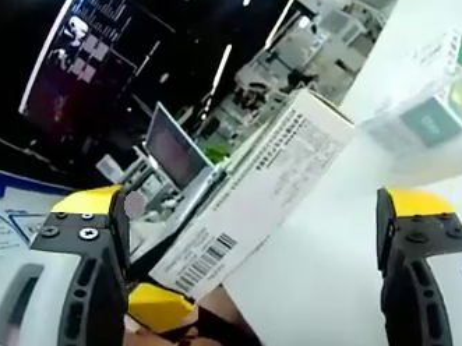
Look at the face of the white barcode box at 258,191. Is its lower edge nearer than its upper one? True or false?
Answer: false
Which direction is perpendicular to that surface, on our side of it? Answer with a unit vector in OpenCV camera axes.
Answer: x=-0.12, y=0.20, z=-0.97
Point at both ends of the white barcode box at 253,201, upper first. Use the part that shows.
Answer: 330,103 and 167,291
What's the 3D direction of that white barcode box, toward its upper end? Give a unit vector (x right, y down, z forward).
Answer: x=0.61, y=-0.76, z=-0.23
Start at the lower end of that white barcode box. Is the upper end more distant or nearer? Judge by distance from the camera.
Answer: nearer
